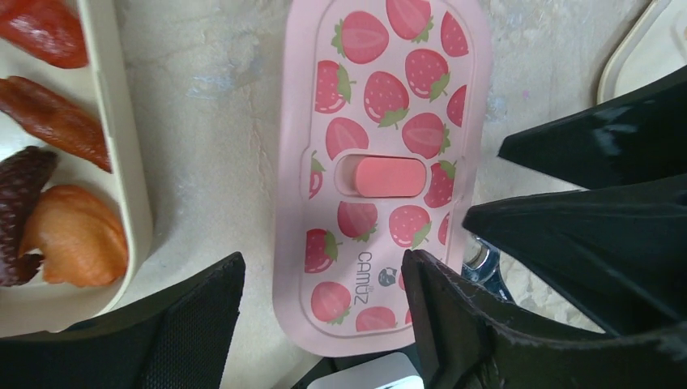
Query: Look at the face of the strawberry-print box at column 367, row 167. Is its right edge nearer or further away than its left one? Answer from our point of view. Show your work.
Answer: Normal (right, down, forward): (0.27, 0.20, -0.94)
Result: Further away
